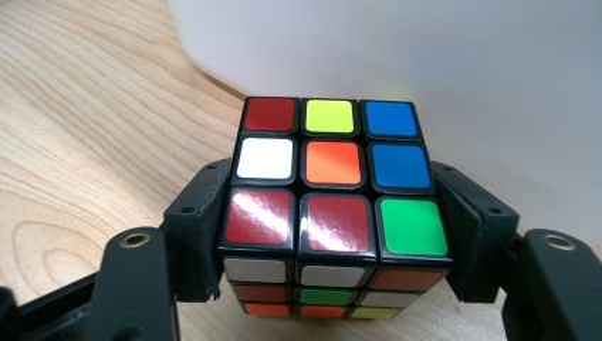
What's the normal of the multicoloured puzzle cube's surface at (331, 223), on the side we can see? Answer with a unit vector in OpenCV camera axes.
(0.01, -0.57, -0.82)
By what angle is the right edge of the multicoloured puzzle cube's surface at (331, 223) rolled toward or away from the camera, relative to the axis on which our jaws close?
0 degrees
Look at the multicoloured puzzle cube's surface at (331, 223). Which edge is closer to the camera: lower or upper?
lower
